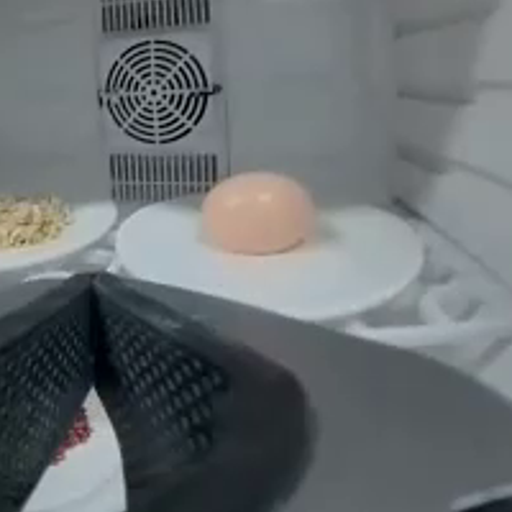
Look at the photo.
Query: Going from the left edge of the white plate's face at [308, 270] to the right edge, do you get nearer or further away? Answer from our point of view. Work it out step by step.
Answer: Normal (right, down, forward): x=0.07, y=-0.89, z=-0.45
Result: further away
